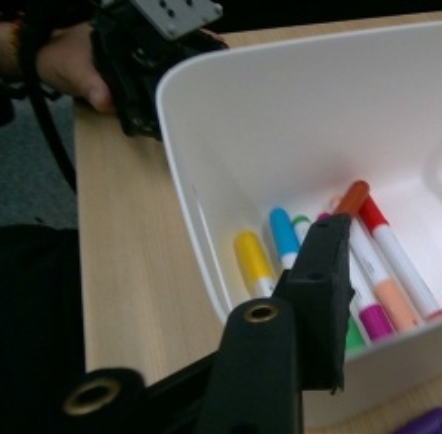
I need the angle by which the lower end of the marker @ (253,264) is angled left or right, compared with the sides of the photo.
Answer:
20 degrees right.
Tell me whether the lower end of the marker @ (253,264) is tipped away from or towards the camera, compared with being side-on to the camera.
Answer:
Towards the camera.
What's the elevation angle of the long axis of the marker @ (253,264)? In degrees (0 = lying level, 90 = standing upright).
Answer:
3 degrees.
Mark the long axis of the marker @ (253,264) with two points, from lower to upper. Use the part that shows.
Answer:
(265,296) and (242,232)
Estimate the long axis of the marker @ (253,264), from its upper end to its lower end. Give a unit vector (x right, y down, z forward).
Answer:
x=0.24, y=0.77, z=-0.58
